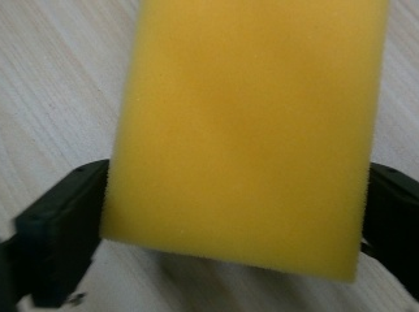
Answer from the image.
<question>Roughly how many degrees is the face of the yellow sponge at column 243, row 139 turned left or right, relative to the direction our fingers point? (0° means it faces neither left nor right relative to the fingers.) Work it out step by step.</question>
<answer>Normal (right, down, forward): [-0.05, -0.06, -1.00]
Fingers: [-0.01, -0.31, 0.95]
Result: Left by 4°.</answer>
